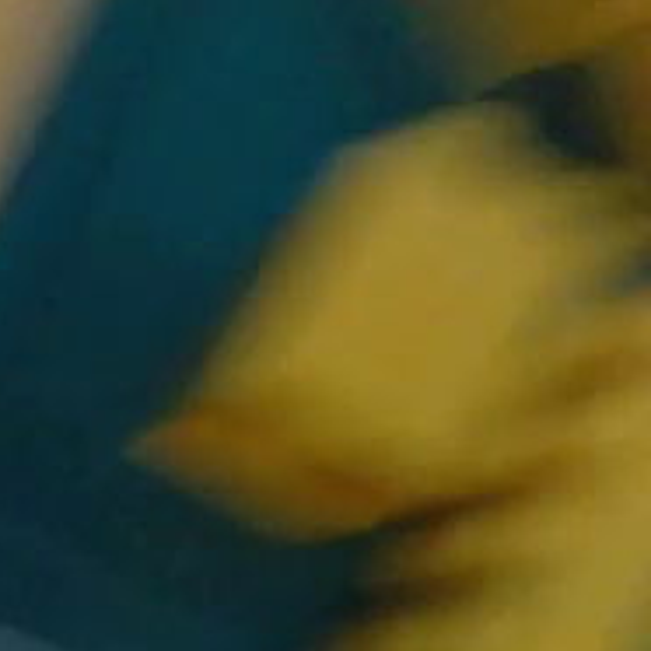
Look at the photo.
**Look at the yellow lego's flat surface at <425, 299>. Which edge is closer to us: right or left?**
left

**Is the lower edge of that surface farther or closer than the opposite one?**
closer

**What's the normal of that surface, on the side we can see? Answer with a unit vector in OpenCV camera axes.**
[0.44, -0.31, -0.84]

